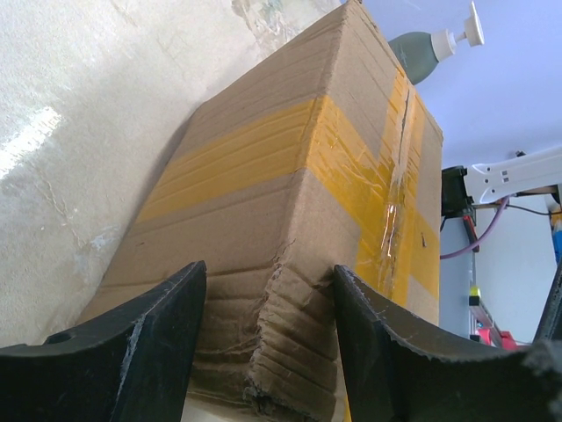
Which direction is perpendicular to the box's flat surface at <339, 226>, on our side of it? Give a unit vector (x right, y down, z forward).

(0.70, -0.21, -0.68)

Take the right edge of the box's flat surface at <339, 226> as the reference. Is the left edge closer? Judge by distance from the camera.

yep

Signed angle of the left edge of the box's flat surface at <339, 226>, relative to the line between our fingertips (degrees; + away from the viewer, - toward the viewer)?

-45

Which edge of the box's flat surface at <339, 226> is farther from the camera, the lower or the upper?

the upper edge

